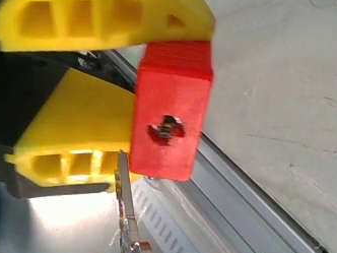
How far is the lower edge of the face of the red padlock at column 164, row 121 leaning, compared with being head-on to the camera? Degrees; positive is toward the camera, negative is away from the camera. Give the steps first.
Normal (right, down, forward): (-0.08, 0.57, -0.82)
Result: -34
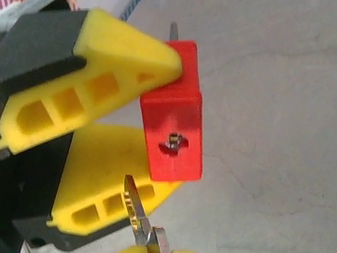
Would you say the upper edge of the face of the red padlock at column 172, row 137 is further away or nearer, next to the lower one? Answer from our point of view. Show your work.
Normal (right, down, forward): (0.03, 0.57, -0.82)
Result: nearer
